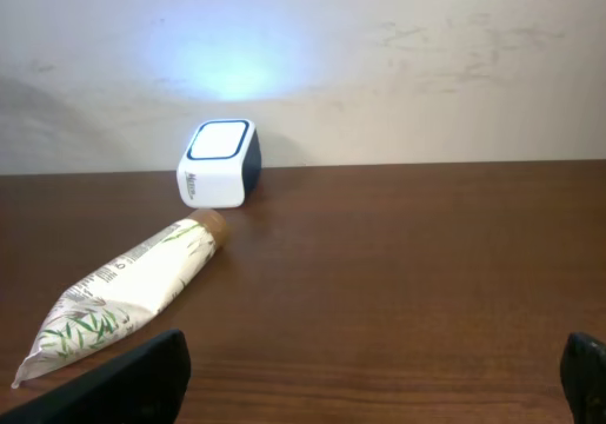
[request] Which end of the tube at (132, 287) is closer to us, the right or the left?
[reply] left
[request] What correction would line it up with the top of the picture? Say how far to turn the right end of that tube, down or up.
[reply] turn it down by 37°
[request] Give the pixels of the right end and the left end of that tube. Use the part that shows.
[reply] (222, 218) and (7, 382)
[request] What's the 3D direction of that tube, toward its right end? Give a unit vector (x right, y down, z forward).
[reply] x=0.49, y=-0.49, z=0.72
